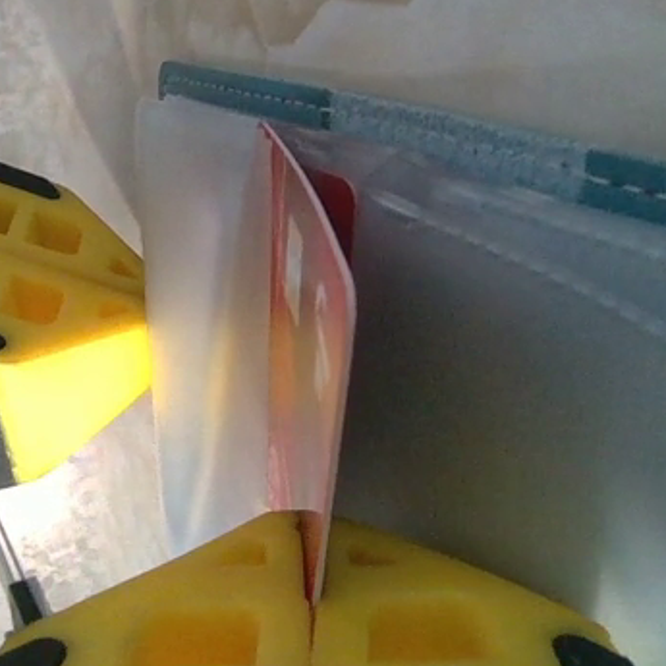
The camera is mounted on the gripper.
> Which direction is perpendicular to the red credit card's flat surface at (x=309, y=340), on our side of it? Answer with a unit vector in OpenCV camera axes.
[-0.97, 0.03, -0.22]
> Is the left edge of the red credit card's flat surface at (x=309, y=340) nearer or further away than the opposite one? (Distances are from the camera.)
further away
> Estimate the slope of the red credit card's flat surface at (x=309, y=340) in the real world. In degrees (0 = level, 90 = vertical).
21 degrees
